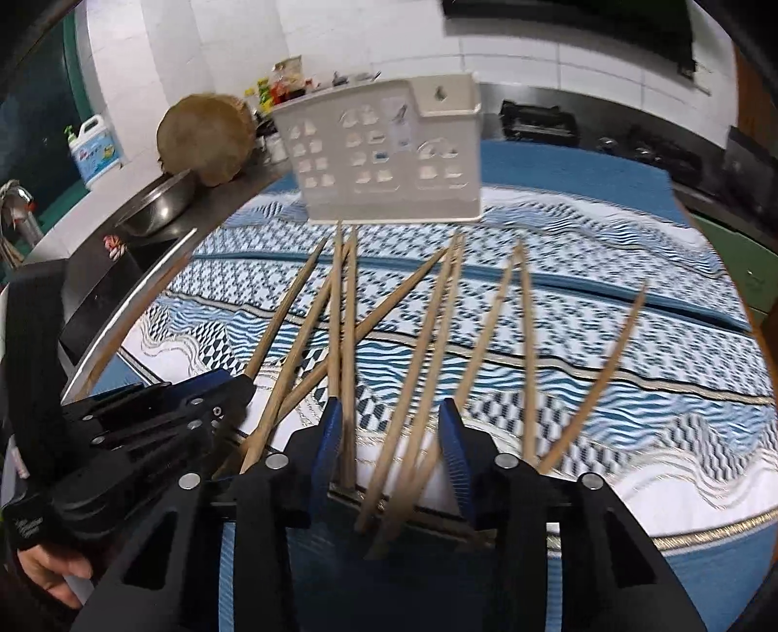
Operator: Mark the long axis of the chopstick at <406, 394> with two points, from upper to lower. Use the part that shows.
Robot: <448, 254> and <359, 531>
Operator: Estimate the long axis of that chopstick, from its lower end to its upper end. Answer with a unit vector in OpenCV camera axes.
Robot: (0.30, -0.75, 0.59)
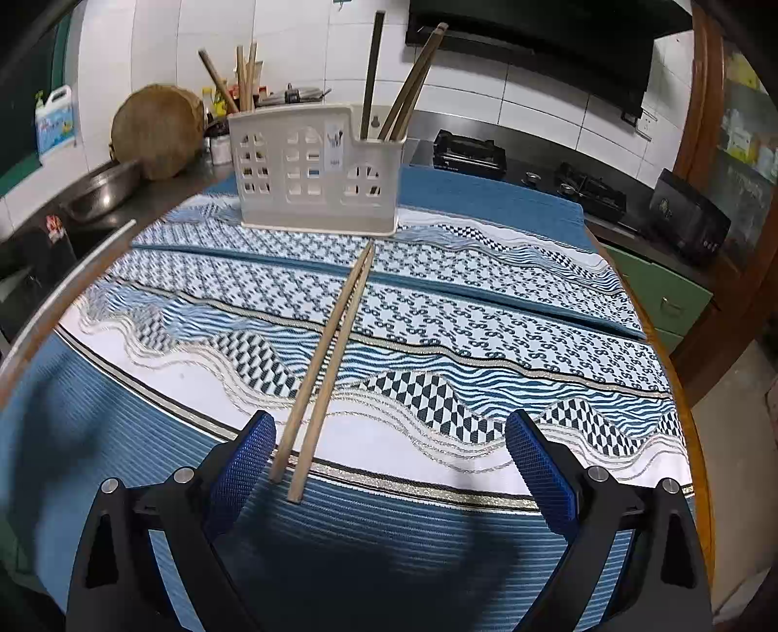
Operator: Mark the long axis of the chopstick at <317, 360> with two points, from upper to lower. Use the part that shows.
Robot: <369, 239> and <272, 482>
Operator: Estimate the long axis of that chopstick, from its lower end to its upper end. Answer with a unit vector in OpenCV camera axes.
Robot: (0.17, -0.68, 0.71)
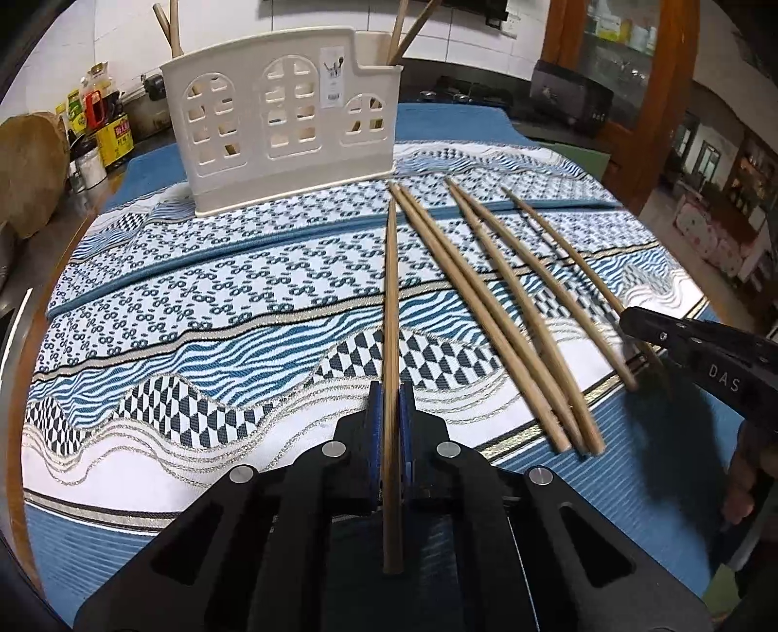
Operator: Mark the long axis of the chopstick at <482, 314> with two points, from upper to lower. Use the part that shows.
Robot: <387, 184> and <563, 452>
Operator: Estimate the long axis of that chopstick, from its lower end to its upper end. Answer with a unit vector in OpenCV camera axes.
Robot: (-0.36, -0.76, 0.54)
